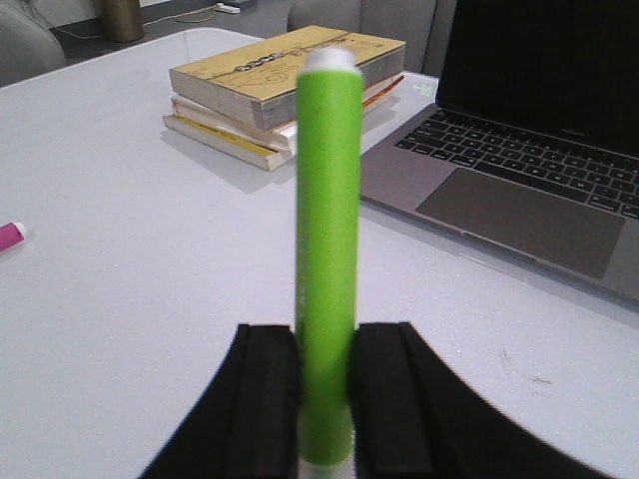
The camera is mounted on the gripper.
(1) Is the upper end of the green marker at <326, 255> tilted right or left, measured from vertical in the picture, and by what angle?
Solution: right by 1°
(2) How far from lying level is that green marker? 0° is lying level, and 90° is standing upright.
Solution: 64°
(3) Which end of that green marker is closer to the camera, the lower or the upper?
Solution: upper
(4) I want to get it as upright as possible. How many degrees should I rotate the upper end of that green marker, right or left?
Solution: turn it left by 3°
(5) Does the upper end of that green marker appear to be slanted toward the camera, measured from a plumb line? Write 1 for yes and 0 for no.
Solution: 0
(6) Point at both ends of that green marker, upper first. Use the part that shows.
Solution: <332, 47> and <321, 476>
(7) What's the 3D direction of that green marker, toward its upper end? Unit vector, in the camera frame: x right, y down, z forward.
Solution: (0.02, -0.97, -0.23)
